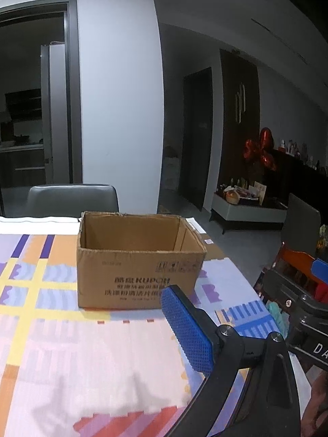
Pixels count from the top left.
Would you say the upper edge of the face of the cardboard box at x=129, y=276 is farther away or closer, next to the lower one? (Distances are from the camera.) closer
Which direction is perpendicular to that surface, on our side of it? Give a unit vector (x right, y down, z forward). (0.25, 0.45, -0.86)
